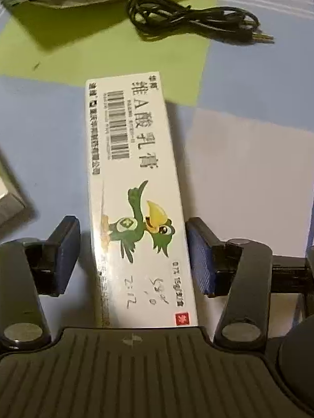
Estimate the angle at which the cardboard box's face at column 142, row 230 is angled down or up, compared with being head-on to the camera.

15 degrees up

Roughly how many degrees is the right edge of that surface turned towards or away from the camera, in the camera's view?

2 degrees towards

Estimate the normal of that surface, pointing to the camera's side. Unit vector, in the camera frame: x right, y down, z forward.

x=0.00, y=-0.32, z=-0.95

